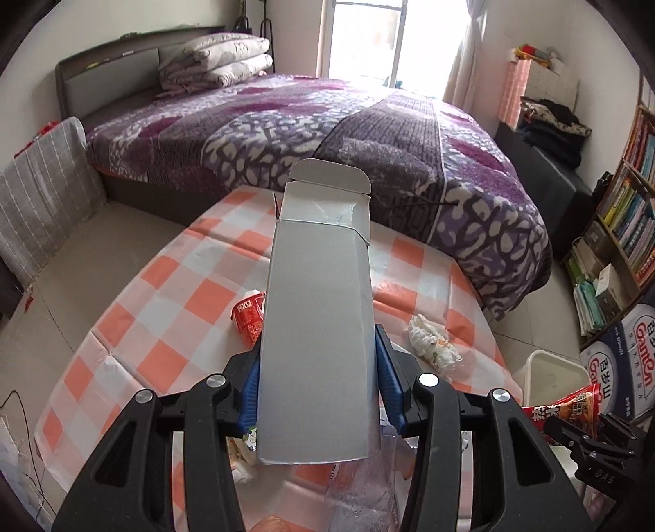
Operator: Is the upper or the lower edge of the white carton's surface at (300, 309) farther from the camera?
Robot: Upper.
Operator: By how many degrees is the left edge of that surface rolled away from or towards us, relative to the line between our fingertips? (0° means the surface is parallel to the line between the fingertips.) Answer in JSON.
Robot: {"direction": "towards", "degrees": 3}
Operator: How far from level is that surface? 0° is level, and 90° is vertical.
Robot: 6 degrees.
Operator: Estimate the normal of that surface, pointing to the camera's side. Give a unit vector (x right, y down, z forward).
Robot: (0.08, -0.56, -0.83)
